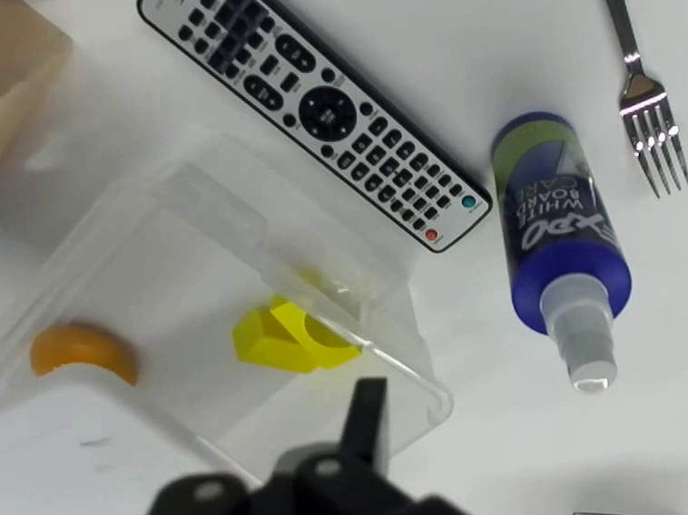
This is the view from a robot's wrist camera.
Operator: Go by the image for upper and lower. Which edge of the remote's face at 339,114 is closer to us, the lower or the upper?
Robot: Upper
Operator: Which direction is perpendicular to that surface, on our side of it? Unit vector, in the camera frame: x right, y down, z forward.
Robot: x=-0.08, y=0.55, z=-0.83
